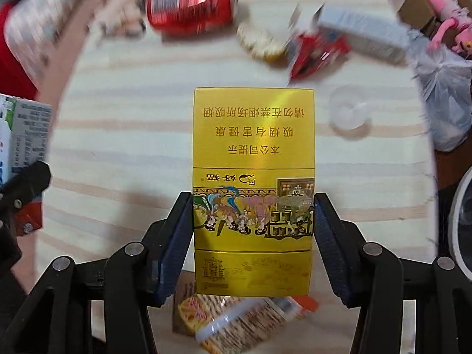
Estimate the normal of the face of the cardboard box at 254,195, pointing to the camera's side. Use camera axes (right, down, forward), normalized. [-0.07, 0.07, -1.00]
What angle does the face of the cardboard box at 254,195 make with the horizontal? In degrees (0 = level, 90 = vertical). 16 deg
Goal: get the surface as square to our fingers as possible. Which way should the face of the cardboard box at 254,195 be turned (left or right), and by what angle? 0 deg
